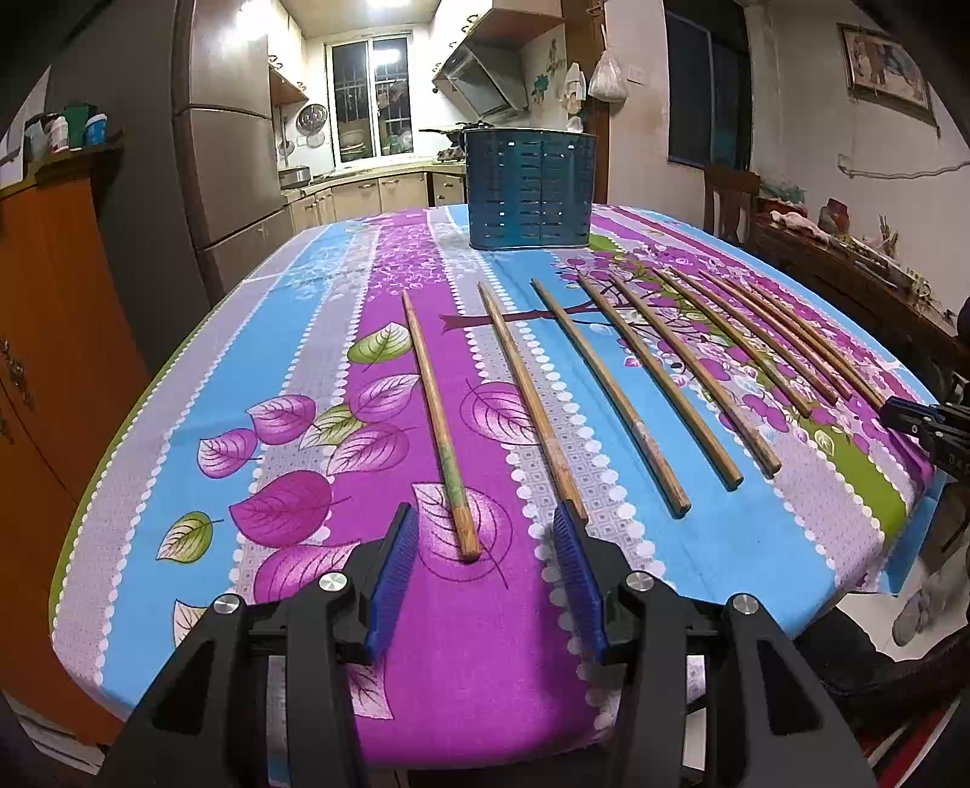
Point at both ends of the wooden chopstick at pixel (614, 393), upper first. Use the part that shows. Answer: (533, 279) and (686, 514)
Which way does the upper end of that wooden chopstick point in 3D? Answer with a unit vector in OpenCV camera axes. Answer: (-0.15, -0.60, 0.79)
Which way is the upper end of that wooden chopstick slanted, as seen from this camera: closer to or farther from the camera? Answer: Farther
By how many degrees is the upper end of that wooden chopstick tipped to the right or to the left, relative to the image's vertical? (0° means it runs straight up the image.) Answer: Left by 33°
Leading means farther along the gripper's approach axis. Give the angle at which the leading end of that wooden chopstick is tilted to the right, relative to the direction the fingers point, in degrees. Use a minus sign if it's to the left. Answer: -9
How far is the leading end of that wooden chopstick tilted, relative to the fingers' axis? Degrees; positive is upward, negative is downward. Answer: 25
